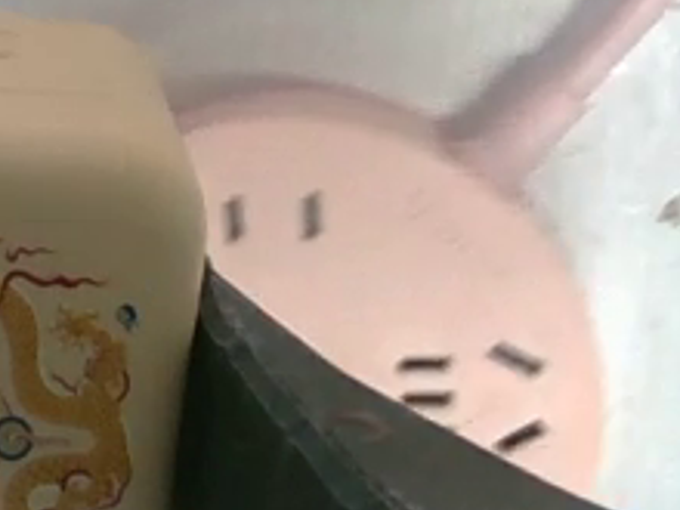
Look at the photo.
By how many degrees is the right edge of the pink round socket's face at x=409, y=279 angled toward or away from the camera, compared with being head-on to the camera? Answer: Away from the camera by 2°.
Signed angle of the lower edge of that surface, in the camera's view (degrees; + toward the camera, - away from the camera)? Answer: -16
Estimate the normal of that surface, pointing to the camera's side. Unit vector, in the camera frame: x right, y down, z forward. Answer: x=-0.01, y=0.26, z=-0.97
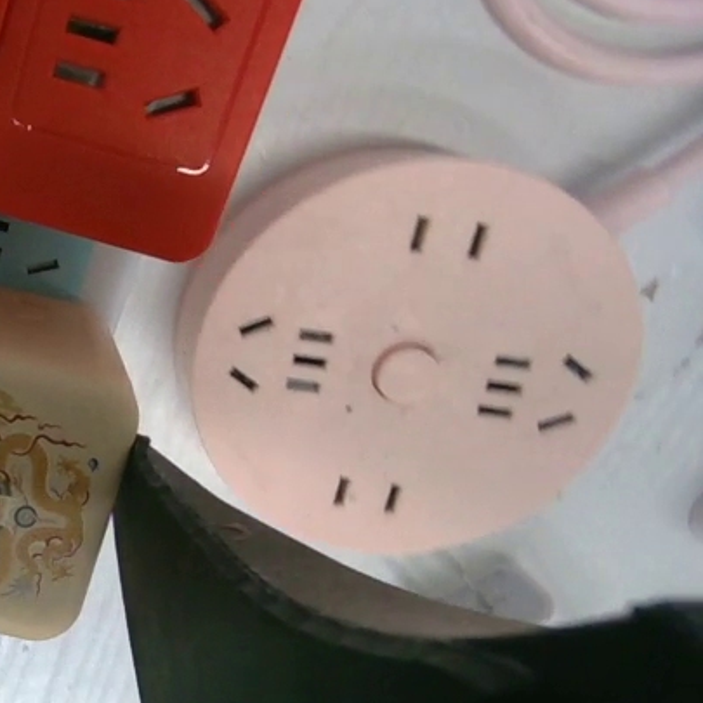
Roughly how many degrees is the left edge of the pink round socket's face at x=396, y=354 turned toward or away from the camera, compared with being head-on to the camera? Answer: Toward the camera by 22°.
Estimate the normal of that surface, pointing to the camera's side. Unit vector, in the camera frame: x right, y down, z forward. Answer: x=0.32, y=0.30, z=-0.90
